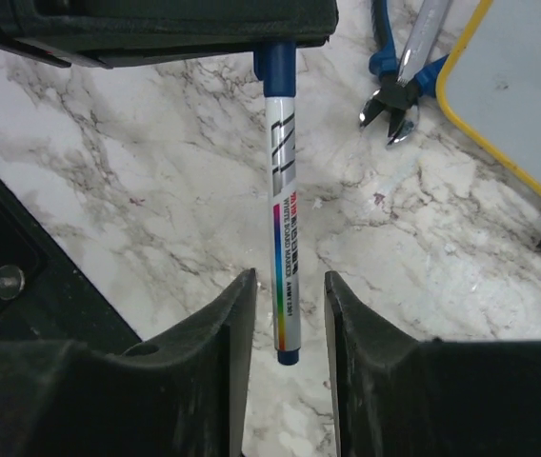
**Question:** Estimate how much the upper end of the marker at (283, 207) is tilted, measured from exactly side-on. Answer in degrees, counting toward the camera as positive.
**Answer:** 13

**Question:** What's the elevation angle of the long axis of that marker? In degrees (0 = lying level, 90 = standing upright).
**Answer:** 20°

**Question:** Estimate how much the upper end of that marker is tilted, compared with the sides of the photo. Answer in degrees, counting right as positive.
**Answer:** -2

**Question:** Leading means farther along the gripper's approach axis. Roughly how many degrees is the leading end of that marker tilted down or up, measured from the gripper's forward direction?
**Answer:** 55° up

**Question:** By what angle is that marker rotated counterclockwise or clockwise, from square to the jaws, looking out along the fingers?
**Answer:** 0°

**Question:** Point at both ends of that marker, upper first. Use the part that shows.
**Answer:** (278, 42) and (288, 365)

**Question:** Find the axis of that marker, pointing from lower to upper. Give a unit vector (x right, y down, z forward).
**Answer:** x=-0.04, y=-0.97, z=-0.24

